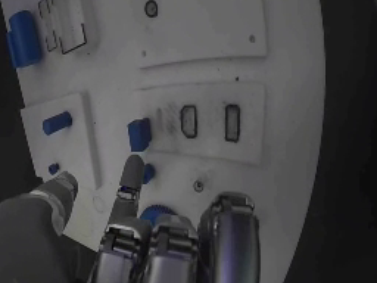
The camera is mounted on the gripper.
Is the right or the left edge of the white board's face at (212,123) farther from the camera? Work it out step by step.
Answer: Normal (right, down, forward): [-0.30, 0.29, -0.91]
Result: Left
